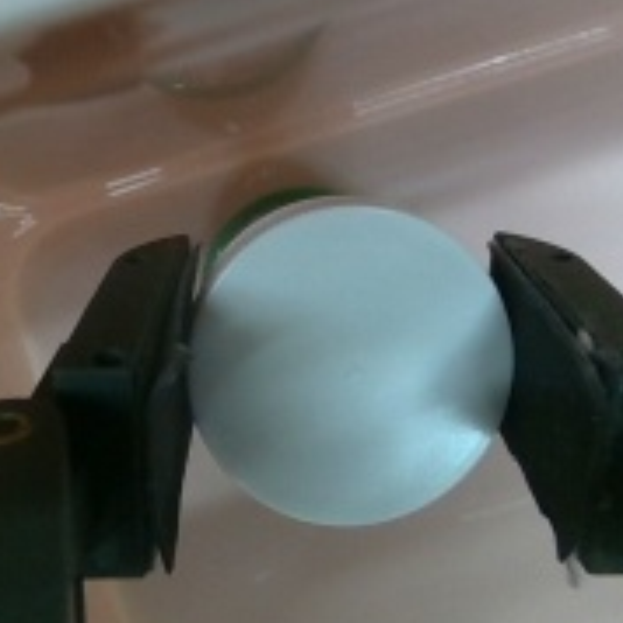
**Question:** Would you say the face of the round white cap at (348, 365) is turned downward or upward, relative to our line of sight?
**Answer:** downward

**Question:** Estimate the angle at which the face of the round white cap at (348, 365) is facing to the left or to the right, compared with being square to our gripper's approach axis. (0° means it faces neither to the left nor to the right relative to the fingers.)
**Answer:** 3° to the right

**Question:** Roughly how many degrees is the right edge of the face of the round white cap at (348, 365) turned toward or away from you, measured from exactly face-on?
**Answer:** 9° away from me

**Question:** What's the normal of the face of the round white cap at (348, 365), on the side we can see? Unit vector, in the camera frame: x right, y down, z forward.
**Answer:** [0.10, 0.18, -0.98]

